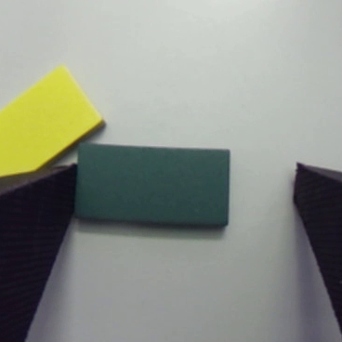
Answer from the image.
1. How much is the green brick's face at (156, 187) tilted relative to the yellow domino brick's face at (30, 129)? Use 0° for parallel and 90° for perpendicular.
1 degree
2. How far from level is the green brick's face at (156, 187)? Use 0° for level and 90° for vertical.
1 degree
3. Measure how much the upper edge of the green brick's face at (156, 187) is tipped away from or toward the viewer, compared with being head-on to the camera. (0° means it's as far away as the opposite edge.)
Away by 1 degree
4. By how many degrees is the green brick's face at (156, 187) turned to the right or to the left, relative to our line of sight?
Left by 3 degrees
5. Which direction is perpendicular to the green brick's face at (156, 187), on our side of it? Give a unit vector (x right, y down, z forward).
[-0.01, -0.06, -1.00]
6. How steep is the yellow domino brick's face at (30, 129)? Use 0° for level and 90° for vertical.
2 degrees
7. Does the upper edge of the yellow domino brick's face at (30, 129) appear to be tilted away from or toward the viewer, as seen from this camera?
Away
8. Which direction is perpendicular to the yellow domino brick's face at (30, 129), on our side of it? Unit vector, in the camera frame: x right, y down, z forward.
[0.00, -0.07, -1.00]
